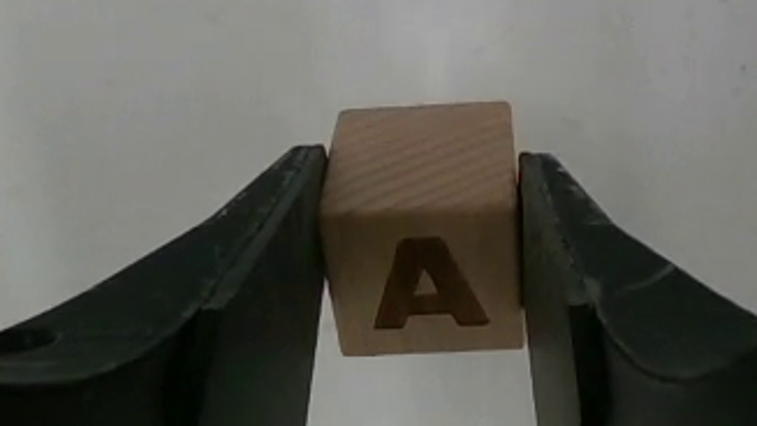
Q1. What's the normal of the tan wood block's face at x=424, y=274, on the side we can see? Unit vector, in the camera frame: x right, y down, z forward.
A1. x=-0.08, y=0.60, z=-0.80

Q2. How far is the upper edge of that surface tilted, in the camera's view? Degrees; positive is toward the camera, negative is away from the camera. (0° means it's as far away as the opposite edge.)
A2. 41

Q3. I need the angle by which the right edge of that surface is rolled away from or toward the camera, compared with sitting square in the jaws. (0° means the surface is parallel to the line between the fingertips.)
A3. 1° toward.

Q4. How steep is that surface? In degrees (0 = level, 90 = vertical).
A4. 10°.

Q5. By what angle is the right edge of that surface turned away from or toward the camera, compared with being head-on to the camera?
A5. 3° toward.

